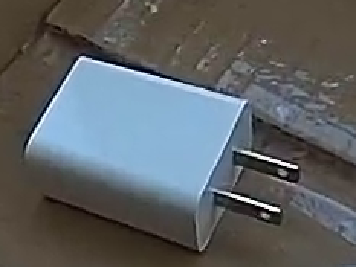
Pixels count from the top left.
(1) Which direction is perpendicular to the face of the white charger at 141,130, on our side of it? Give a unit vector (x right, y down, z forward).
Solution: x=-0.09, y=-0.58, z=-0.81
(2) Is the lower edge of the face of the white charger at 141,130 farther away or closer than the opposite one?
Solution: closer
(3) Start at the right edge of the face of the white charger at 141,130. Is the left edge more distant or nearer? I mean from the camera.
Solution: more distant
